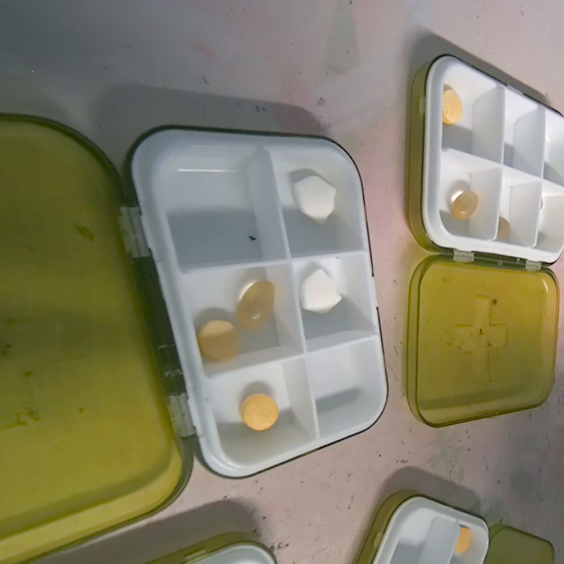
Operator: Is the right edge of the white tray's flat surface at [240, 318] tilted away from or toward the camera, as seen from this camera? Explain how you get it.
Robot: Normal (right, down, forward): (0.30, 0.04, -0.95)
Result: Away from the camera.
